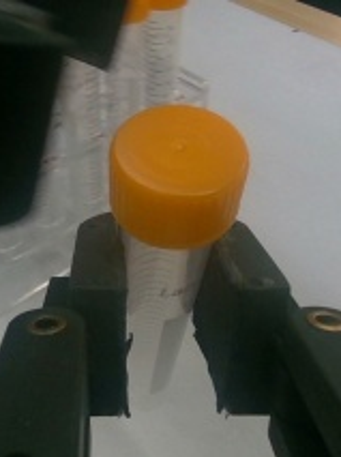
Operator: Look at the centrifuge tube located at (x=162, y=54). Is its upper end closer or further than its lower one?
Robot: Closer
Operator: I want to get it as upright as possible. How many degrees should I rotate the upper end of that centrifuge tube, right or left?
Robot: 0°
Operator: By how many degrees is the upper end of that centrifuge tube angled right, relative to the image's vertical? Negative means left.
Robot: 3
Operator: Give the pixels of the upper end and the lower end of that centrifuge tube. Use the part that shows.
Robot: (x=164, y=0) and (x=159, y=104)
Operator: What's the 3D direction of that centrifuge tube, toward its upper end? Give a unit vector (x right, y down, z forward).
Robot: [0.06, -0.66, -0.75]
